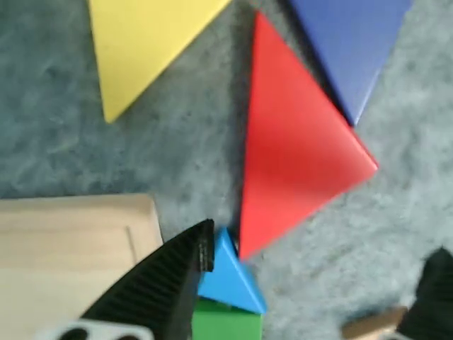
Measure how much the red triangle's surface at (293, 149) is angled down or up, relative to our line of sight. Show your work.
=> Normal (right, down, forward): x=-0.05, y=0.44, z=-0.89
Result: Down by 23 deg.
